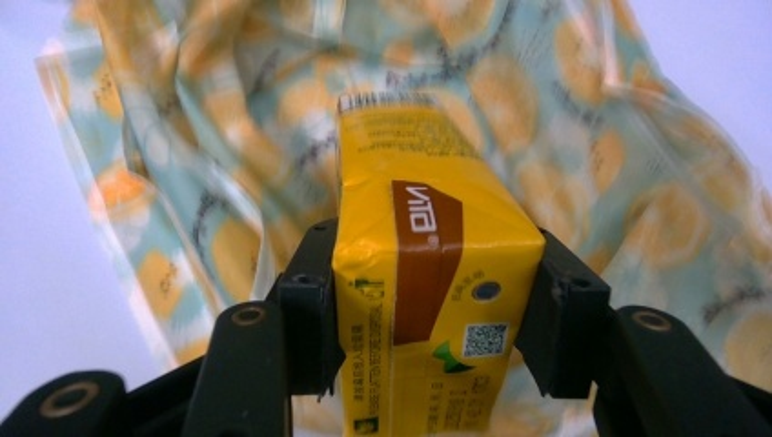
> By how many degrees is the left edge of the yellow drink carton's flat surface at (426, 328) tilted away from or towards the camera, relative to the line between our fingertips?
towards the camera by 5°
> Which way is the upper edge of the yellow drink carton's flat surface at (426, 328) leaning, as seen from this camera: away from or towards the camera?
towards the camera
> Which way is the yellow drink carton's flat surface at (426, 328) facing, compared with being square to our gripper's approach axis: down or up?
down
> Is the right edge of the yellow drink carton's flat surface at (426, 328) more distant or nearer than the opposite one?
more distant
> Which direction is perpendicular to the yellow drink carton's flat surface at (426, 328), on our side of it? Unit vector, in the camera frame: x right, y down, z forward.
(0.10, 0.46, -0.88)
